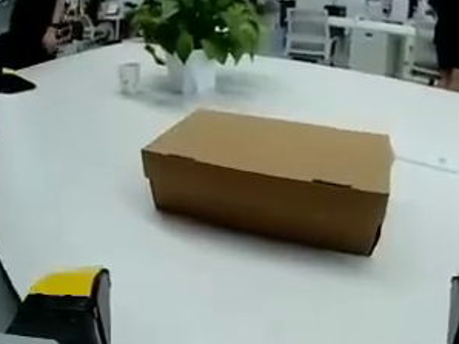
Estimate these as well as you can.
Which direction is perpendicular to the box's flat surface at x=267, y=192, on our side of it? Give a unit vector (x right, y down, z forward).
x=-0.41, y=0.51, z=-0.76

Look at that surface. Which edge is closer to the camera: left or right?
the right edge

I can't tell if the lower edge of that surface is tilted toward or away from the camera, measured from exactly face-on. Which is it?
away from the camera

